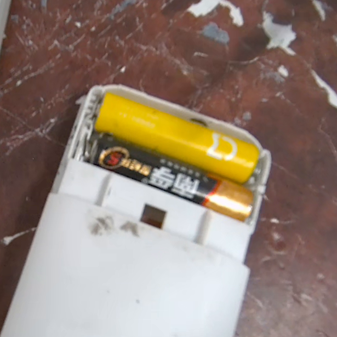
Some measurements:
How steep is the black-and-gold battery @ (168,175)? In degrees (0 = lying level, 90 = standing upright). 1 deg
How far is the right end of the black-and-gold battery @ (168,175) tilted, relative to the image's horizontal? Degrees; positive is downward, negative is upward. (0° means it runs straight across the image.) 22
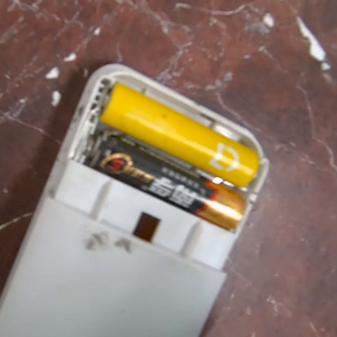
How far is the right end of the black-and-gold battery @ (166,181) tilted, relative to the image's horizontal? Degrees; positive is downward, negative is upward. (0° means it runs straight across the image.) 26
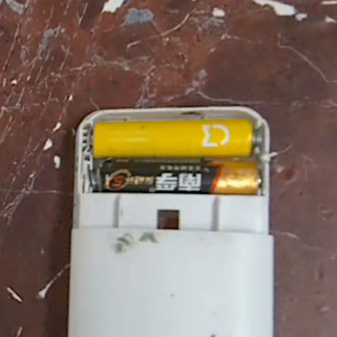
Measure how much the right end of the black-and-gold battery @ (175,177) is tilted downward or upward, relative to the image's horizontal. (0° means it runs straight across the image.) 0 deg
